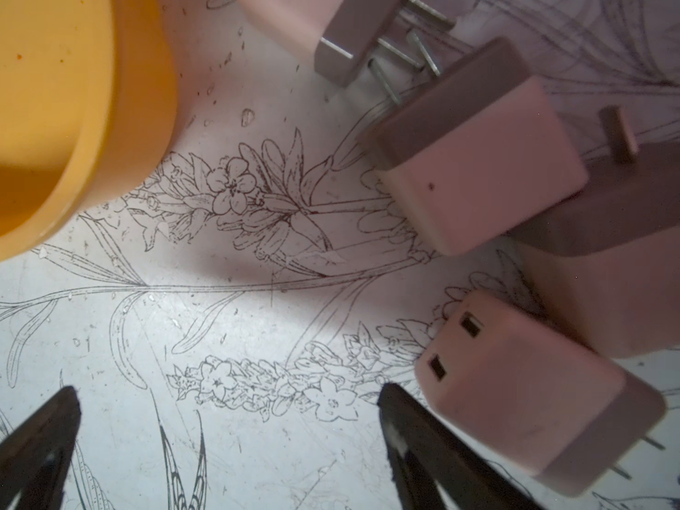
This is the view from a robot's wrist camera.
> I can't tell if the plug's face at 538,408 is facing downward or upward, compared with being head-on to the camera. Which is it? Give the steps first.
Normal (right, down, forward): [0.06, 0.19, -0.98]
Result: Down
